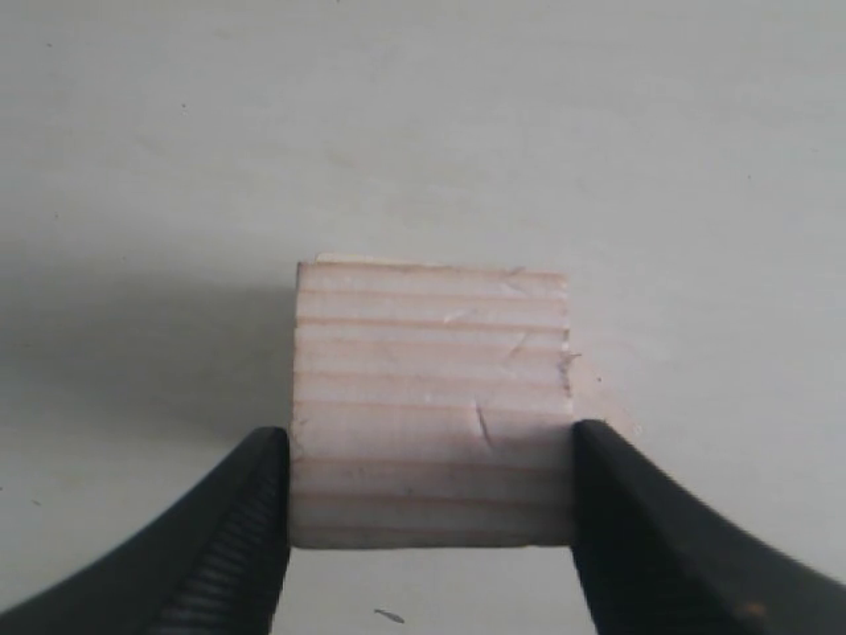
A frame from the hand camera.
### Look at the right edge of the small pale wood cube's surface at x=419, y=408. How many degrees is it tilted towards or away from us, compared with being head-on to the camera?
Away by 3°.

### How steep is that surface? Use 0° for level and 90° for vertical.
2°.

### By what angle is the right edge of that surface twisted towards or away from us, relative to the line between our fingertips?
Away by 1°.

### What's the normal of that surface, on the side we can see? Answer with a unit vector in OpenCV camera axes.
x=0.05, y=-0.14, z=-0.99

